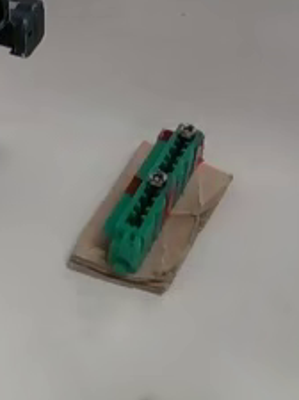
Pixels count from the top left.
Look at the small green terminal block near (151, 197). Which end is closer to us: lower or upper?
The lower end
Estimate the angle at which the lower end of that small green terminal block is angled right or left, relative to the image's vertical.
Left by 29 degrees
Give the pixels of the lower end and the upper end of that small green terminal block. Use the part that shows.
(110, 270) and (191, 125)
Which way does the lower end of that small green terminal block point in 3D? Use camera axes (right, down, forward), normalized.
x=-0.39, y=0.69, z=-0.60
